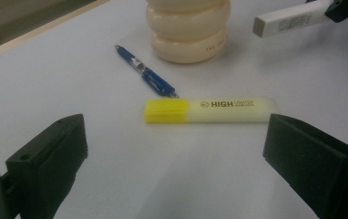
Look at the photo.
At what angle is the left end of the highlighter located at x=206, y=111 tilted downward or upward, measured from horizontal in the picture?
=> 1° down
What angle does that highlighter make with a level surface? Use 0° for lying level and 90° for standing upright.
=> 1°
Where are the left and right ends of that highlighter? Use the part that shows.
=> x=144, y=112 and x=279, y=109
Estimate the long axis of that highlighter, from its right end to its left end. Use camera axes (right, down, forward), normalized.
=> (-1.00, 0.03, 0.07)
